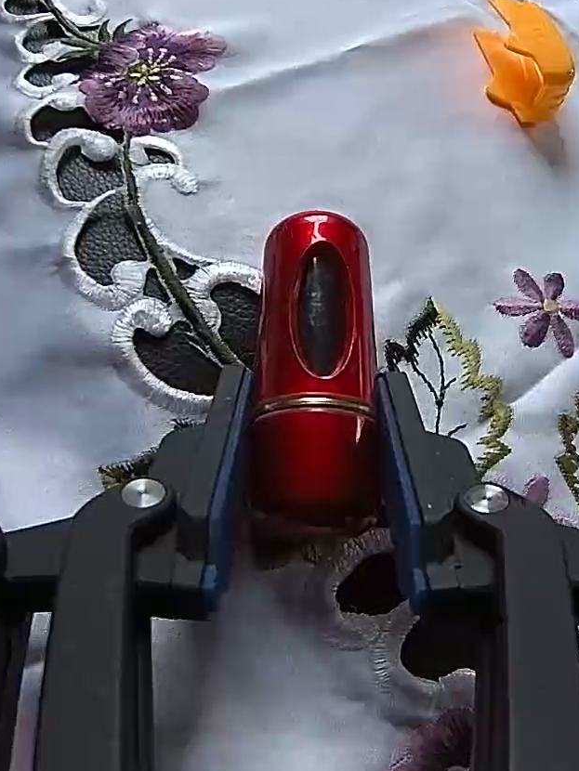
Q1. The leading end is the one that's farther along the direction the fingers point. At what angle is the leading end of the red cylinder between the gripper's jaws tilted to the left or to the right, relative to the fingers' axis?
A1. 0°

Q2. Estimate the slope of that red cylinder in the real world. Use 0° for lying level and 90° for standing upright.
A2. 4°

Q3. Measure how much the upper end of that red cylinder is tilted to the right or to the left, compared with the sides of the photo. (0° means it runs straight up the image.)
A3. 0°

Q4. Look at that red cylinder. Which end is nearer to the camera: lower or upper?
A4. the lower end

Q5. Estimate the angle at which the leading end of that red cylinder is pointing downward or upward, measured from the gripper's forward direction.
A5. upward by 34°

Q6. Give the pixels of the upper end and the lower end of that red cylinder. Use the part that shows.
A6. (316, 212) and (317, 529)

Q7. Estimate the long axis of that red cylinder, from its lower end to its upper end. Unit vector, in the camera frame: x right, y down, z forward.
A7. x=0.02, y=-0.90, z=0.43

